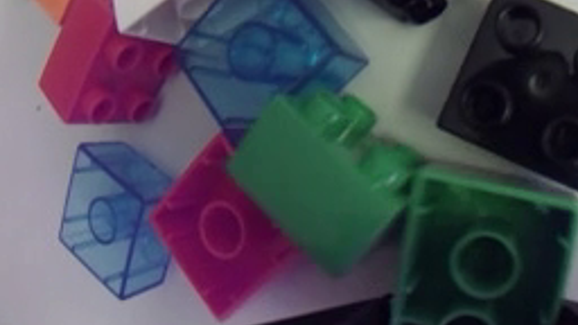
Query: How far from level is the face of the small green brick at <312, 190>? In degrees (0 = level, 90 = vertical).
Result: 4 degrees
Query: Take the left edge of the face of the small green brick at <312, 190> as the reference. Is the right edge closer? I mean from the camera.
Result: Yes
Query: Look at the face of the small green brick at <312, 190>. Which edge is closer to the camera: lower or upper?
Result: The upper edge
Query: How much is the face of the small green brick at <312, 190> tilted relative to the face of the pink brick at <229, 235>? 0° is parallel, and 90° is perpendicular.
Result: 3 degrees
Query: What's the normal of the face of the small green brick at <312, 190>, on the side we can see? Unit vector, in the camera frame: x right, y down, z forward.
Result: [-0.41, 0.09, -0.91]
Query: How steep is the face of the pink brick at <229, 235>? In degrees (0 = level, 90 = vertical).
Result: 3 degrees
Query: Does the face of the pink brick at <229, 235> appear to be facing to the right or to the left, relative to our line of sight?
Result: To the left
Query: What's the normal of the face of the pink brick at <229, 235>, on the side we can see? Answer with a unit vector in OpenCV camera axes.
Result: [-0.43, 0.04, -0.90]
